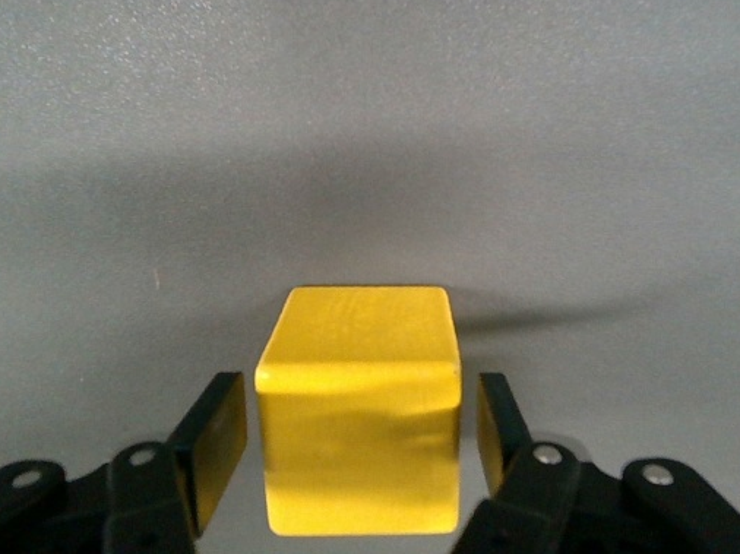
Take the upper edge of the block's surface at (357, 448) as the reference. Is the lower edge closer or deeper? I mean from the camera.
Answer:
deeper
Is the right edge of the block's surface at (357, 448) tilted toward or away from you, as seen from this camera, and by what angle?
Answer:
3 degrees toward
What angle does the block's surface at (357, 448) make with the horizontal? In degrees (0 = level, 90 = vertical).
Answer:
1 degree
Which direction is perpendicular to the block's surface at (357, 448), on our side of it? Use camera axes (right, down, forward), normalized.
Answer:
x=-0.02, y=0.33, z=-0.94
